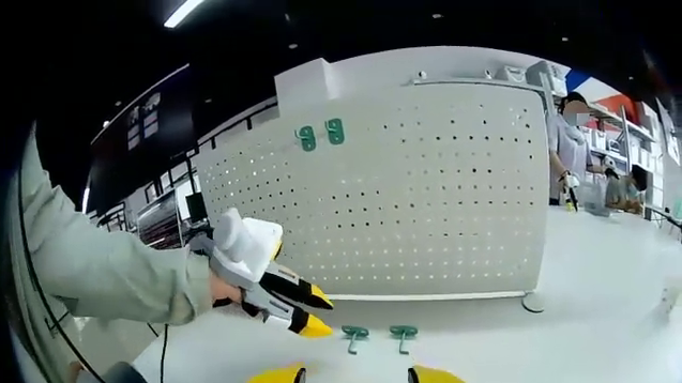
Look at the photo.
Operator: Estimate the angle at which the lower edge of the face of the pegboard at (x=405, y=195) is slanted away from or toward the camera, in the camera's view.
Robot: 10 degrees away from the camera
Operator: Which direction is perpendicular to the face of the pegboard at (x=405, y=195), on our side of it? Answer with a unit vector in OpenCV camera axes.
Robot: (-0.32, 0.16, -0.93)
